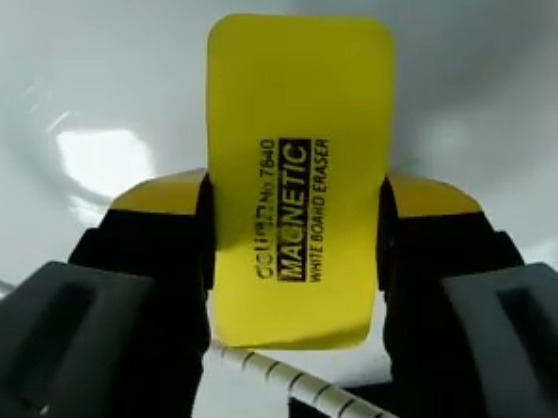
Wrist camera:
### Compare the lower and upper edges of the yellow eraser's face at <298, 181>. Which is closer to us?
Upper.

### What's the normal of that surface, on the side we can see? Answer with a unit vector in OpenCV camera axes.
[-0.02, 0.38, -0.92]

